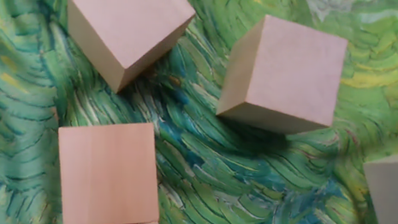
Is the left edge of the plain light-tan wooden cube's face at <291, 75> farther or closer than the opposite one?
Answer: closer
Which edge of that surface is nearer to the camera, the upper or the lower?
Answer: lower
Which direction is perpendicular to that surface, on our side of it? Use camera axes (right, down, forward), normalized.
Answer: (0.28, -0.16, -0.95)
